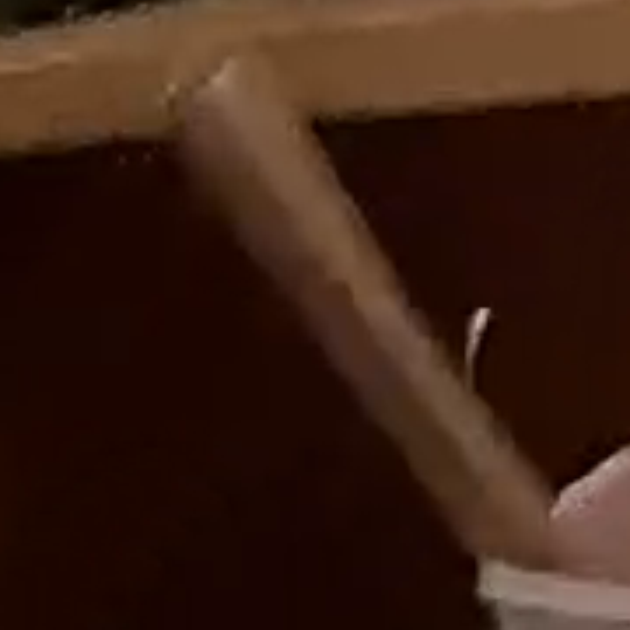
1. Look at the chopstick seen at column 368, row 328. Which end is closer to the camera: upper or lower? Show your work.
Ends: upper column 201, row 75; lower column 546, row 574
Axis, lower to upper (right, down, forward): x=-0.58, y=-0.78, z=-0.23
Result: the upper end
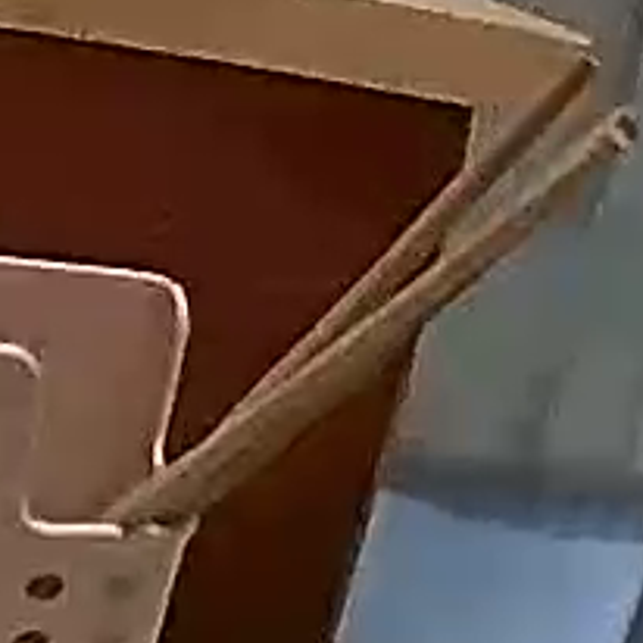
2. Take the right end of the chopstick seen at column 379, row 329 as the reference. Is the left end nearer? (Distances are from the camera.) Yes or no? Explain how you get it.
Ends: left column 122, row 534; right column 631, row 119
Axis, right to left (right, down, forward): x=-0.76, y=0.61, z=0.22
Result: no
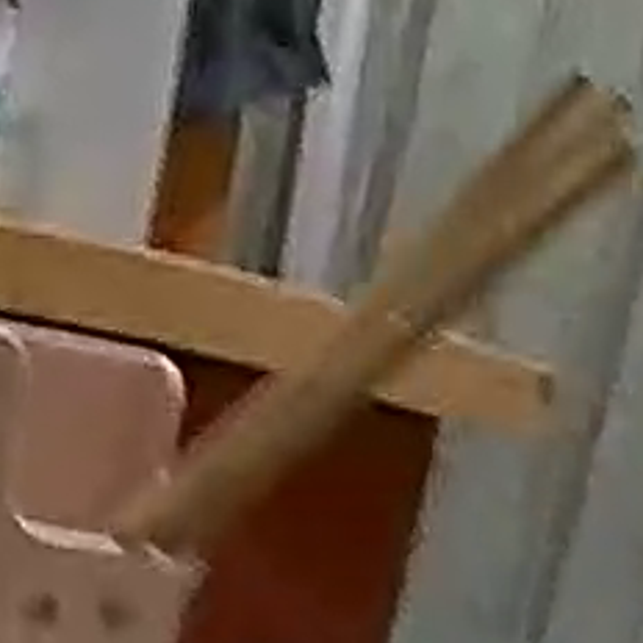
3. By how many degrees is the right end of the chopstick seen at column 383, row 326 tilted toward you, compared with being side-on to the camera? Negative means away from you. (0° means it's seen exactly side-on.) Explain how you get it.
Ends: right column 623, row 102; left column 141, row 559
Axis, left to right (right, down, forward): x=0.70, y=-0.71, z=-0.06
Result: 2
